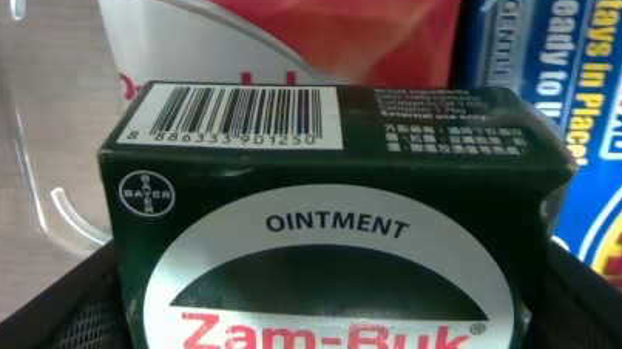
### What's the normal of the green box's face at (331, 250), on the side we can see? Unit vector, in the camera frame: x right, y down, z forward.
(-0.02, 0.53, -0.85)

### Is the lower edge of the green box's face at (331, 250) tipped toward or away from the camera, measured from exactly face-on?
Away.

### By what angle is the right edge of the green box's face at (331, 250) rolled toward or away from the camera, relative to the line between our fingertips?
Toward by 1 deg.

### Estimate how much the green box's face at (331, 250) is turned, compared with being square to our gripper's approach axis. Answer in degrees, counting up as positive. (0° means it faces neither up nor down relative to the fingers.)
6

